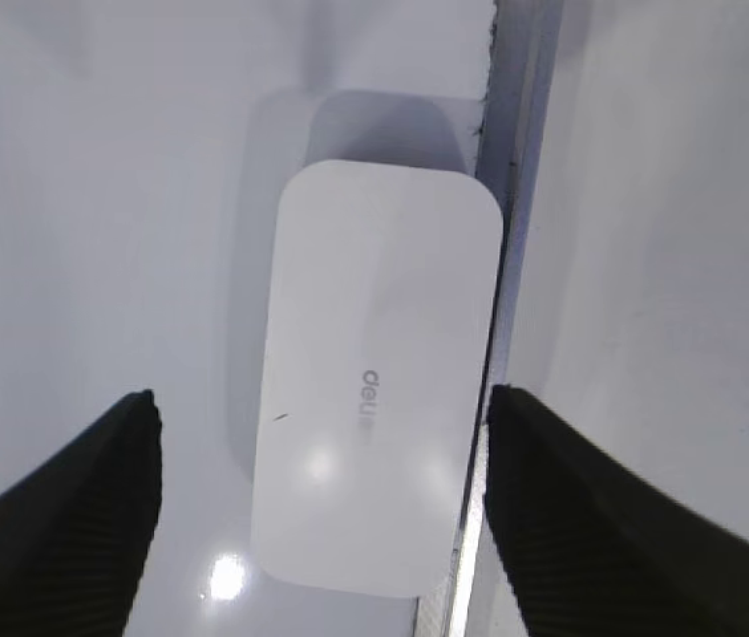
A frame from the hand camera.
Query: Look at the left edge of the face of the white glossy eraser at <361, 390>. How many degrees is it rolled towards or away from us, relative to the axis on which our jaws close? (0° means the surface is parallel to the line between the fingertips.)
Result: away from us by 7°
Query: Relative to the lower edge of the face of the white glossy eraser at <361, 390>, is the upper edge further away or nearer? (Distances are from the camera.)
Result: nearer
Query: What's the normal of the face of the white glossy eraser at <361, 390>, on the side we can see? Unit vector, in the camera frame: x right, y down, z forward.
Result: x=-0.02, y=0.25, z=-0.97
